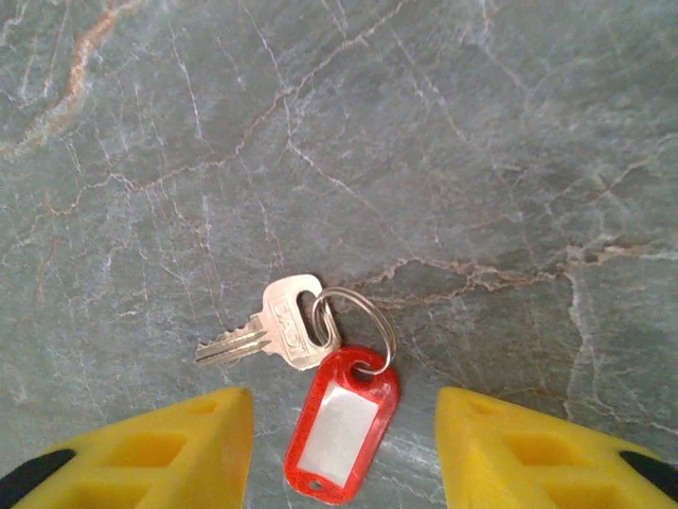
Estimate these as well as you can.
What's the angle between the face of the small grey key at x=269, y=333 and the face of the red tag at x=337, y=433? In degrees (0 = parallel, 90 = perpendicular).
6°
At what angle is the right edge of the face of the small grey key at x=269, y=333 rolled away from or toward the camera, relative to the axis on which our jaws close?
toward the camera by 27°
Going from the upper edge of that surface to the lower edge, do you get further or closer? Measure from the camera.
further
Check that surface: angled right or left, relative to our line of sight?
left
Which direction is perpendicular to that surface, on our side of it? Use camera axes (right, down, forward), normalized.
(-0.47, 0.15, -0.87)
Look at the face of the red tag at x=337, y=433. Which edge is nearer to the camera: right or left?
the right edge
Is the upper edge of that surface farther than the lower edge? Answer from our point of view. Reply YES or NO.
NO
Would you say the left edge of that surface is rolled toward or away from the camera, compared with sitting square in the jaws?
away from the camera
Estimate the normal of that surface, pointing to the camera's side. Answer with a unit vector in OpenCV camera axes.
(-0.37, 0.17, -0.91)
